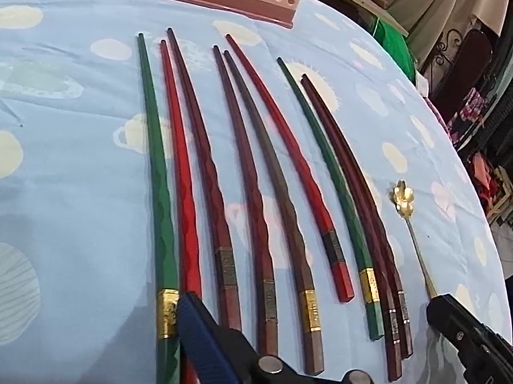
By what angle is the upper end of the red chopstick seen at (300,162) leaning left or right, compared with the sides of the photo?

24° left

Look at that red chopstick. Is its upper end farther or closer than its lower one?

farther

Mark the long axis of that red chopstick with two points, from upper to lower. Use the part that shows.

(227,34) and (347,301)

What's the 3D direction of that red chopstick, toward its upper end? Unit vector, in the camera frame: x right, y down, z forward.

x=-0.28, y=-0.82, z=0.50

